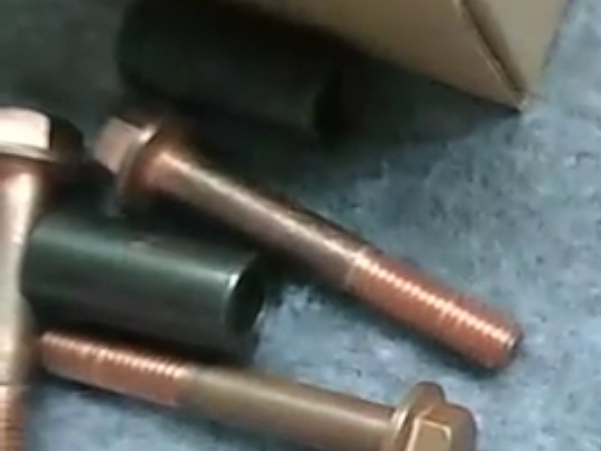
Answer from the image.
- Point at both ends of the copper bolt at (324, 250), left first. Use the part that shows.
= (102, 130) and (515, 354)
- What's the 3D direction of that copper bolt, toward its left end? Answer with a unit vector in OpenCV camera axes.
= [-0.82, -0.47, 0.32]
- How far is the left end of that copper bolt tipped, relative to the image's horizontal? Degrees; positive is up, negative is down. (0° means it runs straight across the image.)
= 28
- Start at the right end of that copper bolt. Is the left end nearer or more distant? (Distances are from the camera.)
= more distant
